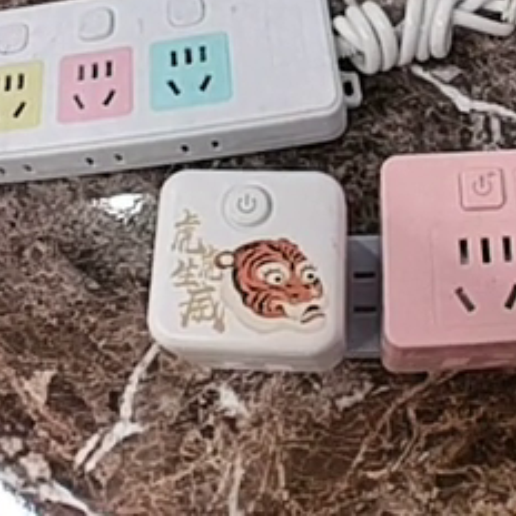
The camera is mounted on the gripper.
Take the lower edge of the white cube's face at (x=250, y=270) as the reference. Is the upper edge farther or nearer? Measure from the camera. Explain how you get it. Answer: Normal (right, down, forward): (-0.13, -0.24, -0.96)
Result: Farther
